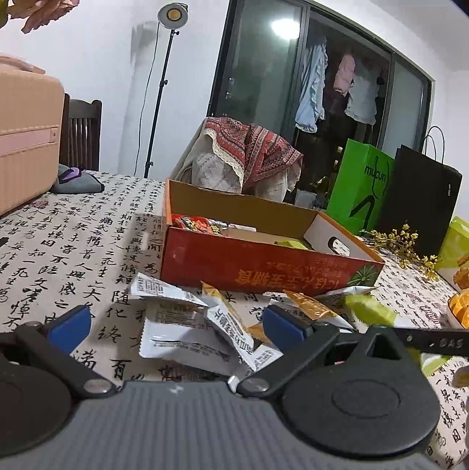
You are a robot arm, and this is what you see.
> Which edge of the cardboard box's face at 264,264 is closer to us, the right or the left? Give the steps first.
Normal (right, down, forward): [0.21, 0.47, -0.86]
Result: the left edge
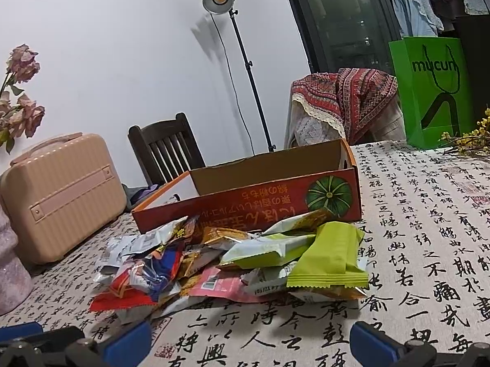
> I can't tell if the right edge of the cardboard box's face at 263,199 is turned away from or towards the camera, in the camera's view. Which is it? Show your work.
Normal (right, down, forward): [-0.21, 0.35, -0.91]
Result: towards the camera
